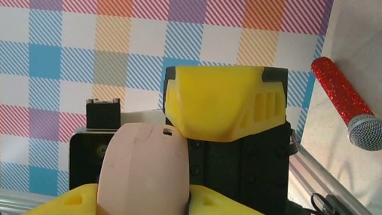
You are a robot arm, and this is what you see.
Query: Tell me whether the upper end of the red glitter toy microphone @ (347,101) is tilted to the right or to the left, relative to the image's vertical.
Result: left
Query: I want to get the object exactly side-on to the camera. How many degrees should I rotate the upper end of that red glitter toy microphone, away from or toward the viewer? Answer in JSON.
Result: {"turn": "toward", "degrees": 51}
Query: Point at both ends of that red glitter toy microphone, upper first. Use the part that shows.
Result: (318,57) and (379,150)
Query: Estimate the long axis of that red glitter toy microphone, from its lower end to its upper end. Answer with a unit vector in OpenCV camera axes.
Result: [0.06, -0.59, 0.81]
